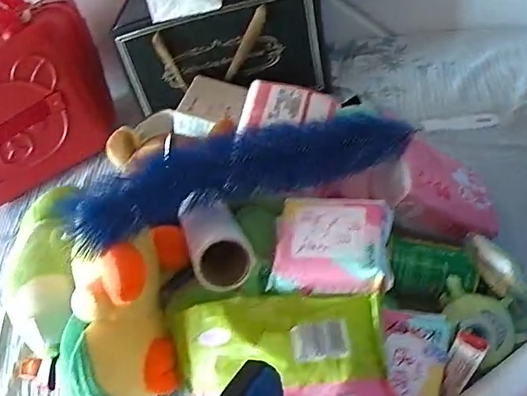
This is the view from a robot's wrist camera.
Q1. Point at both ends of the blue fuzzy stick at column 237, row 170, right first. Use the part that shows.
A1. column 414, row 128 and column 66, row 222

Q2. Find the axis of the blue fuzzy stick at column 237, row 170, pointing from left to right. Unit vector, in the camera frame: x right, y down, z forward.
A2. x=0.91, y=-0.25, z=0.32

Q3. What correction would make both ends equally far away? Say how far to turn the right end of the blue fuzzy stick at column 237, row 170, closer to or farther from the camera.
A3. Turn it closer to the camera by 19 degrees.

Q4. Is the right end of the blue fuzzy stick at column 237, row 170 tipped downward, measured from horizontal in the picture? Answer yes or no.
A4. No.

